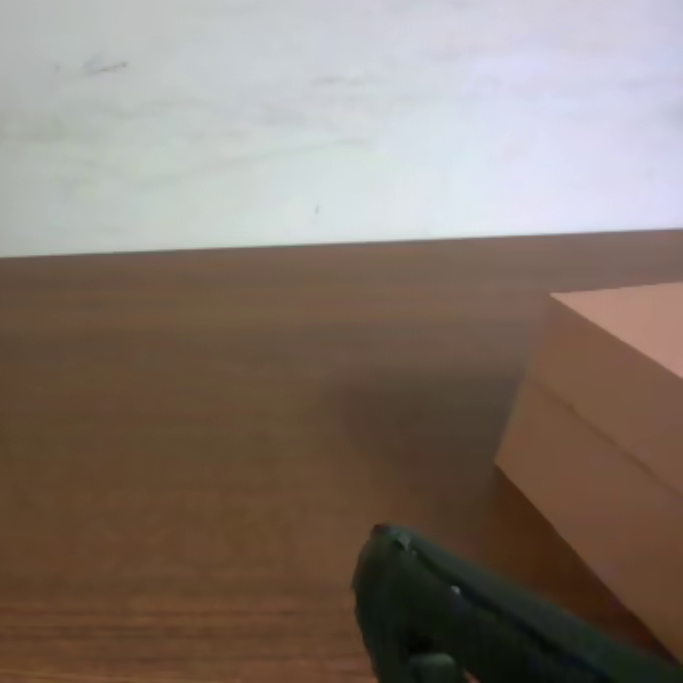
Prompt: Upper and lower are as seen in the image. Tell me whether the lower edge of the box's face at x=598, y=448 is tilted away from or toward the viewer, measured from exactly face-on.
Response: away from the viewer

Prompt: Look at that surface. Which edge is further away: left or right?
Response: the left edge

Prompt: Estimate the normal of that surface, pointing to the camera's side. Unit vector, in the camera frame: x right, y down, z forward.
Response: x=-0.95, y=0.11, z=-0.30

